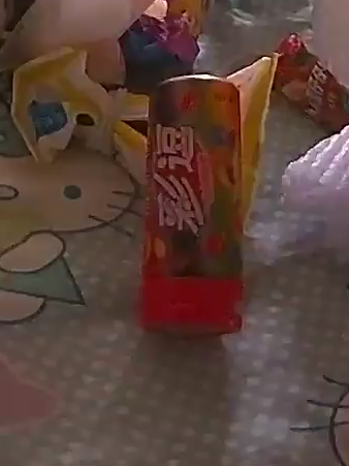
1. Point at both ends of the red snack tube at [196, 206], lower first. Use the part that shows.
[193, 334] and [197, 75]
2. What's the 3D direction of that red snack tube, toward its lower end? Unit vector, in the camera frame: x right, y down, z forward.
x=-0.02, y=0.99, z=-0.16
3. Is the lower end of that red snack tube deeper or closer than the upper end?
Closer.
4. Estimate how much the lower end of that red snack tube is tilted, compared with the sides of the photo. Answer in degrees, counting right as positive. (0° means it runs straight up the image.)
-1
